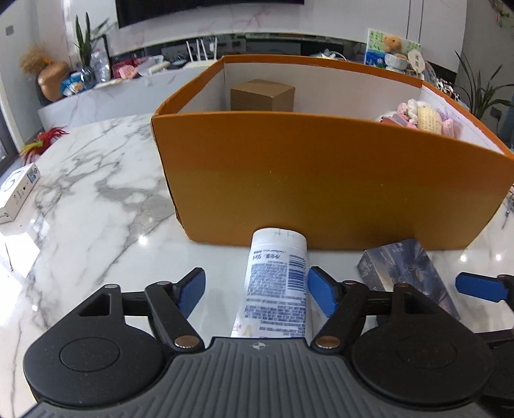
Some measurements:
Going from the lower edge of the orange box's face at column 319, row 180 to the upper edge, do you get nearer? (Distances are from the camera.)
yes
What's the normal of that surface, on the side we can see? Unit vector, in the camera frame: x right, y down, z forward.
(-0.09, 0.70, -0.71)
